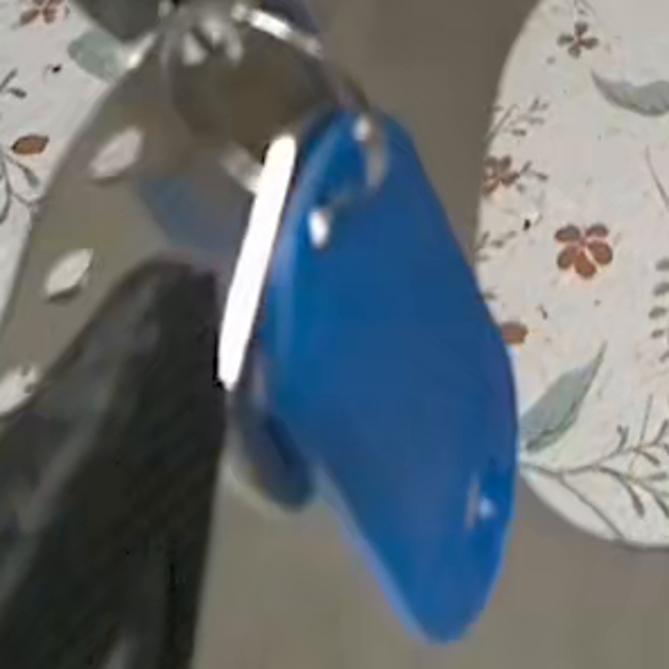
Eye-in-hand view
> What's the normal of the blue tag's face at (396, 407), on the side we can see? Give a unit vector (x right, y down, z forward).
(0.78, 0.16, -0.60)
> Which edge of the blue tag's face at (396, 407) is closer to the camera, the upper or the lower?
The upper edge.
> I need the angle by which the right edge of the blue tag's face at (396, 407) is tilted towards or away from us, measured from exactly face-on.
55 deg away from us.
